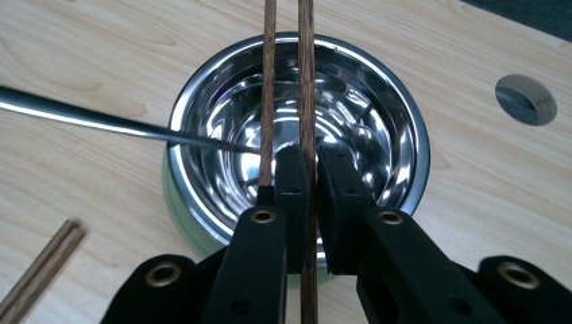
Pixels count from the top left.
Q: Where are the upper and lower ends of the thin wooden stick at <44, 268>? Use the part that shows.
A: <77, 223> and <2, 323>
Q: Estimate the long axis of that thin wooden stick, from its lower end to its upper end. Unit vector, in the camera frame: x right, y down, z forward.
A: (0.41, -0.84, 0.36)
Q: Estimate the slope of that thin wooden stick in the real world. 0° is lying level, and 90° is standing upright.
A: 1°.
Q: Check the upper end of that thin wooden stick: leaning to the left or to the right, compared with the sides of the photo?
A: To the right.
